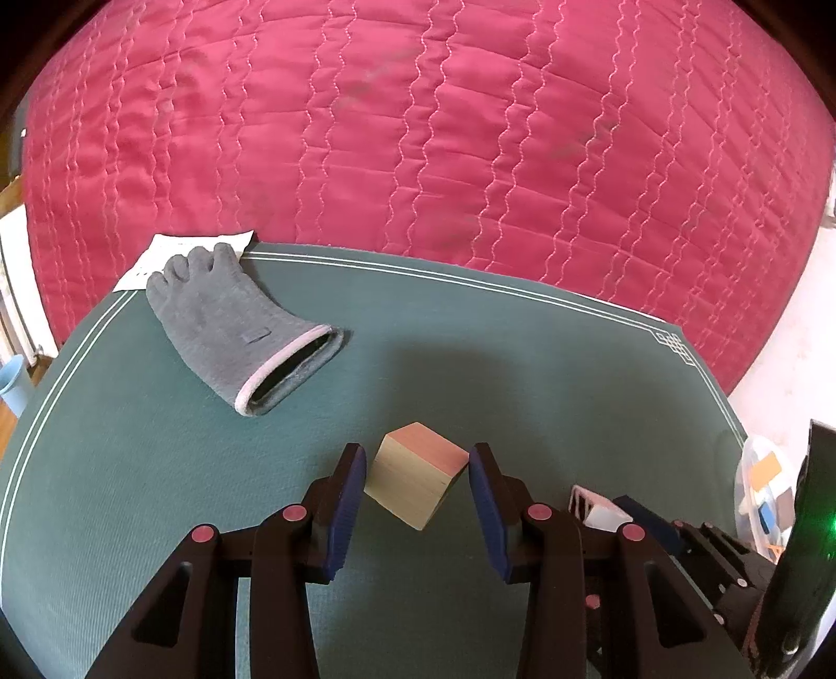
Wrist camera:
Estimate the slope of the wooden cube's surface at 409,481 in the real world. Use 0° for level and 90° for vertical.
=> 68°.
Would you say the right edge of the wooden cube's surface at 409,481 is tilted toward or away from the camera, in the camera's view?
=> Toward the camera.
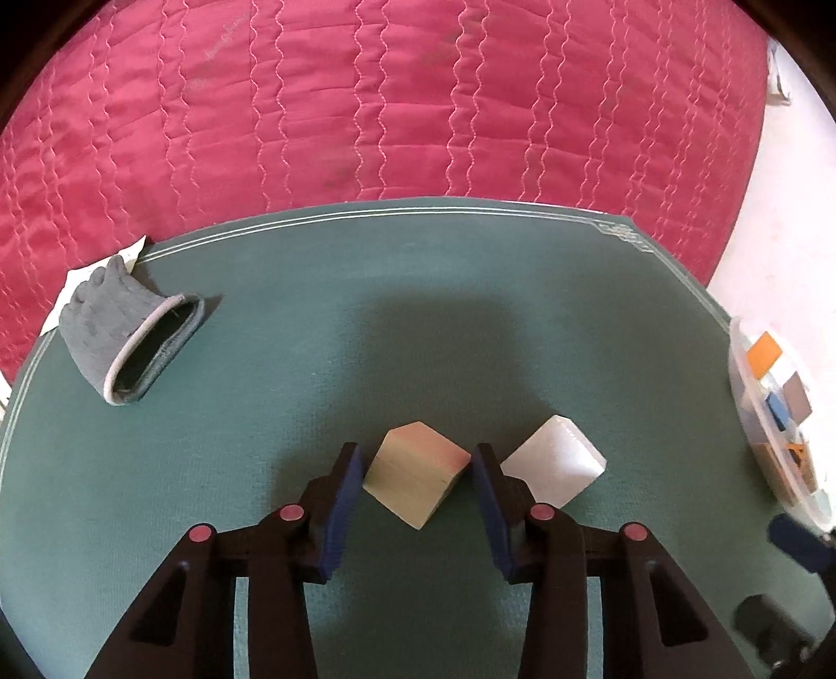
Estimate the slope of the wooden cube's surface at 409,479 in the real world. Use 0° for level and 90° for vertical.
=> 46°.
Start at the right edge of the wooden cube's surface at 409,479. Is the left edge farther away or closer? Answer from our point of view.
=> Farther away.
